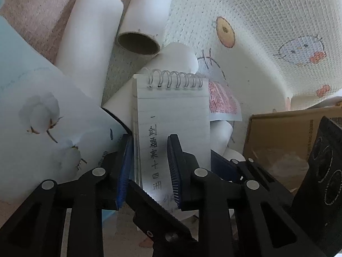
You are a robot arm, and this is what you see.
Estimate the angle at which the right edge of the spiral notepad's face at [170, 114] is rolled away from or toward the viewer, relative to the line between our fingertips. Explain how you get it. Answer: Normal (right, down, forward): (0.40, 0.16, -0.90)
Line between the fingertips: (0.99, -0.01, 0.11)
Result: Away by 17 degrees
